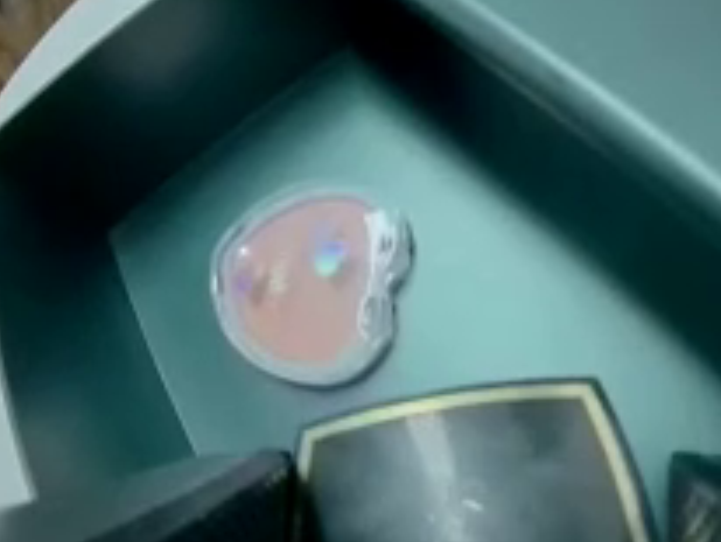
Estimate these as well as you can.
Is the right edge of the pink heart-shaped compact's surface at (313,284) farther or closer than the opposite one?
Closer.

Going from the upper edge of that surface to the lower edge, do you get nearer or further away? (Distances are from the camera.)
Nearer.

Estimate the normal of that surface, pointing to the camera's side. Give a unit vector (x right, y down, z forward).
[-0.33, -0.25, -0.91]

